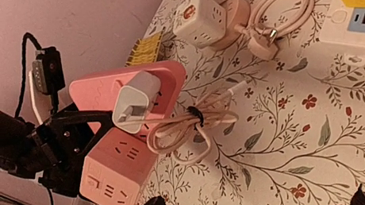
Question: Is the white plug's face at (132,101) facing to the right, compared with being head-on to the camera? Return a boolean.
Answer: false

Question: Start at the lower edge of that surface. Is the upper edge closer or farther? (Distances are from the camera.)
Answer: closer

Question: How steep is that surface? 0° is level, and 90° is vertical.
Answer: 58 degrees

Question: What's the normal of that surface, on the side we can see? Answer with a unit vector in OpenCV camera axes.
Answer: (-0.21, 0.36, -0.91)

